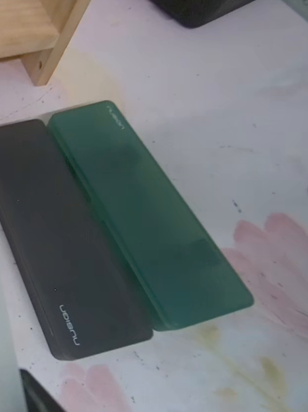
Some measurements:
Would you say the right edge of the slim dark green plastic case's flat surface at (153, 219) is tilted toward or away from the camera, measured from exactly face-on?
away

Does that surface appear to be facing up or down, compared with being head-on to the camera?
up

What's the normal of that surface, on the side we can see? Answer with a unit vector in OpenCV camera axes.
x=0.51, y=-0.44, z=-0.74

